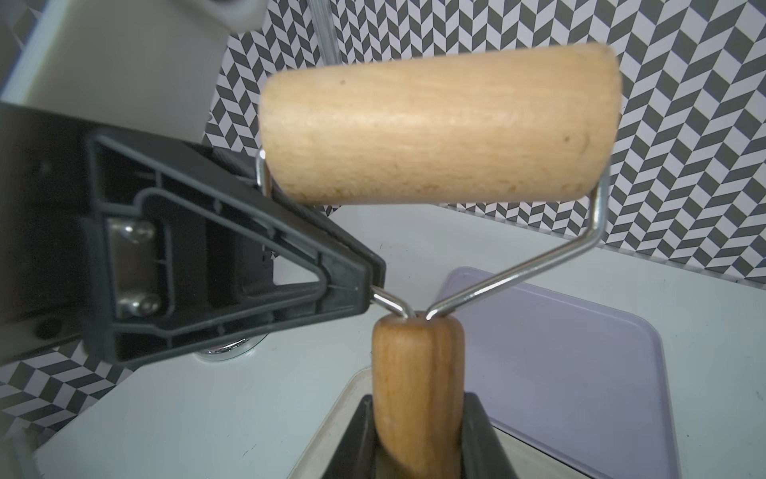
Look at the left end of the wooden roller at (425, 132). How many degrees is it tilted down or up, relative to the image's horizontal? Down by 4 degrees.
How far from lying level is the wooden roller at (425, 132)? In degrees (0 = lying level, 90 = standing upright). 1 degree.
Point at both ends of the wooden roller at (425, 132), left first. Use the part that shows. (262, 144) and (618, 119)
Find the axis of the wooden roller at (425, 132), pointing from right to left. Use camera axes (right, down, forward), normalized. (-0.98, 0.00, 0.21)
